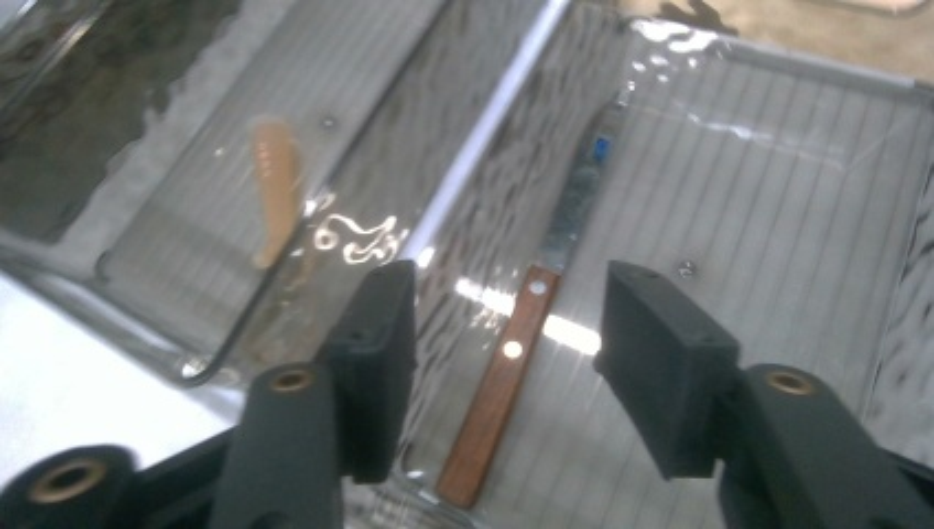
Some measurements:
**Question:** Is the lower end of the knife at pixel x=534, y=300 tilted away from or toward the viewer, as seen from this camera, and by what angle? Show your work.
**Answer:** Ends: lower x=452, y=503; upper x=614, y=100
Axis, upper to lower (right, down, forward): (-0.40, 0.85, -0.33)
Result: Toward by 23 degrees

